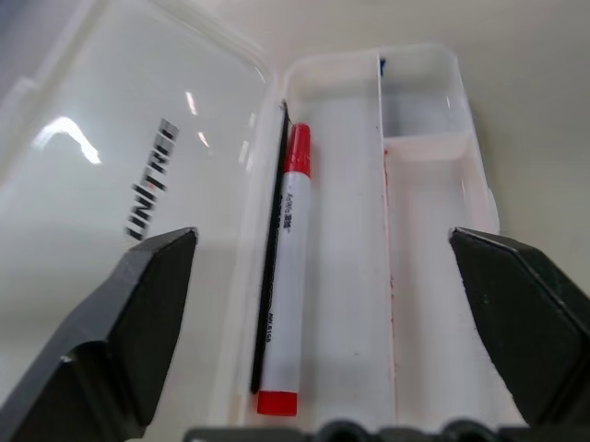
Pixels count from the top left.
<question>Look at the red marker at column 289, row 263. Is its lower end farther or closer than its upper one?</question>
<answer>Closer.</answer>
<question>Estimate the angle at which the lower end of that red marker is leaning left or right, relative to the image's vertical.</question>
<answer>Left by 5 degrees.</answer>
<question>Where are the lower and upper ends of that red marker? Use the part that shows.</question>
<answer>column 277, row 415 and column 301, row 123</answer>
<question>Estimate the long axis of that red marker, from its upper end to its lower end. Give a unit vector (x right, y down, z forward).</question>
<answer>[-0.07, 0.90, -0.44]</answer>
